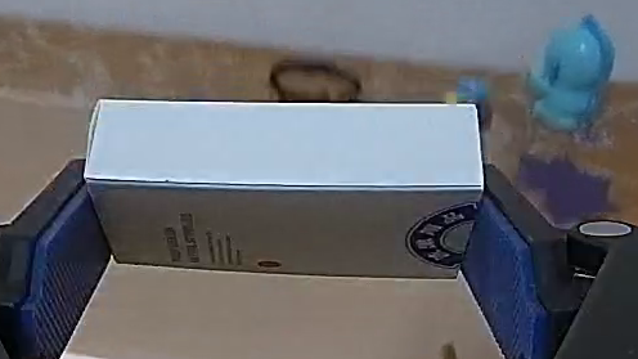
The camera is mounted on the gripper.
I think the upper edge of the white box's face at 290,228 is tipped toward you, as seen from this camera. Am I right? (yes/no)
Yes
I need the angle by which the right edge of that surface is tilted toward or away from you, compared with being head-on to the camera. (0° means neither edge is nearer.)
Toward me by 3 degrees
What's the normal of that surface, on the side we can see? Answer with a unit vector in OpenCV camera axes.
[-0.01, 0.73, -0.68]
